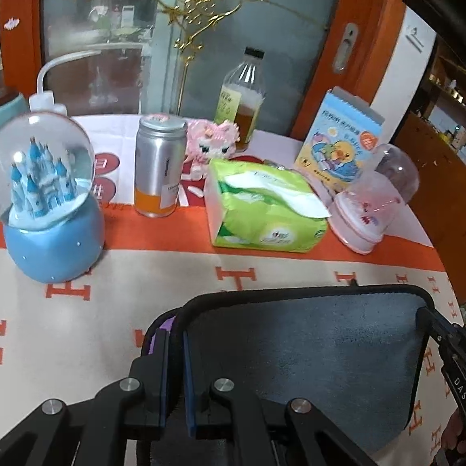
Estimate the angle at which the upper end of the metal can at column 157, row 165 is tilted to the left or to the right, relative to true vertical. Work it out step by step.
Ends: upper column 165, row 114; lower column 151, row 217
Axis, lower to upper (right, down, forward): (0.31, -0.76, -0.57)
Up: (0.31, -0.65, -0.70)
Result: Right by 2 deg
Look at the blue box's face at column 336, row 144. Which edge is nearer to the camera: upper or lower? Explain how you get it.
Normal (right, down, forward): (-0.41, 0.59, -0.70)
Result: Upper
